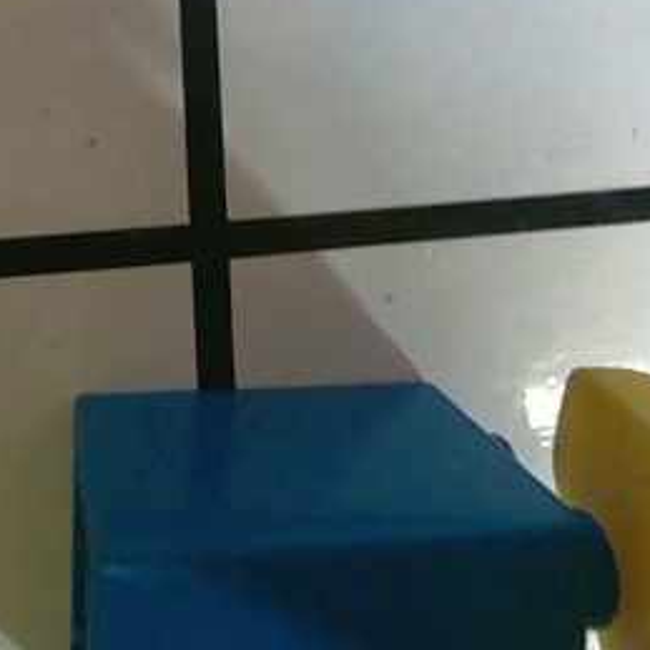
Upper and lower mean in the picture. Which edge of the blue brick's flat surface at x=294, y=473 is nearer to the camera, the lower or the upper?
the lower edge
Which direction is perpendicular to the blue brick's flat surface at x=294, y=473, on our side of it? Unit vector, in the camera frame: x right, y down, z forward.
x=0.01, y=-0.97, z=-0.22
